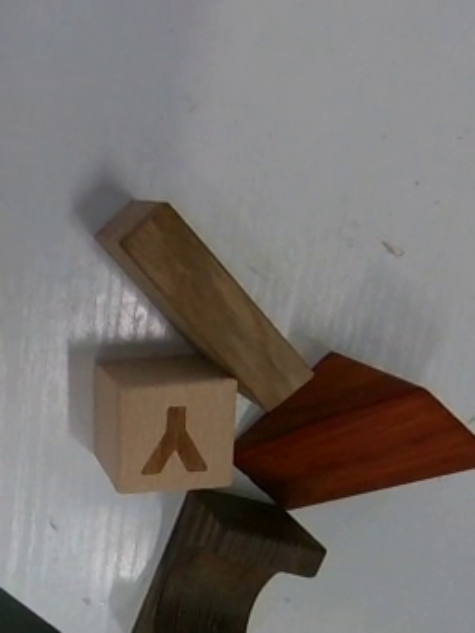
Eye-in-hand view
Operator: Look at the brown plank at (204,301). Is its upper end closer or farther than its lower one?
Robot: closer
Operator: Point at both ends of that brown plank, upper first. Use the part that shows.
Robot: (121,211) and (290,394)
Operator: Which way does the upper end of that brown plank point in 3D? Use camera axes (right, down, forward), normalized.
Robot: x=-0.61, y=-0.72, z=-0.34
